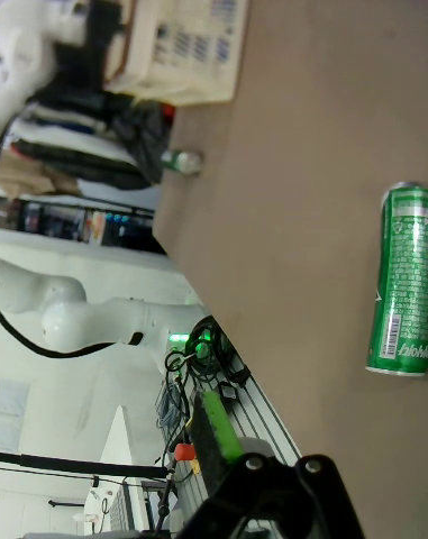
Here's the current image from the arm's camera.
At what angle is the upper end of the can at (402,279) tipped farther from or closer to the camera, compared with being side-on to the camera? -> farther by 10°
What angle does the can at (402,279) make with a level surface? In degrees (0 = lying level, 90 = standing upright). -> 0°
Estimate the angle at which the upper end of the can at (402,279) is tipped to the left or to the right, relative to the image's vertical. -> right by 3°
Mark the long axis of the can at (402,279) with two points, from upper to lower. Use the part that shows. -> (401,183) and (392,374)
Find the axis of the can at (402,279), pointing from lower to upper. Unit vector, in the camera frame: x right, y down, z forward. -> x=0.11, y=-0.98, z=0.14
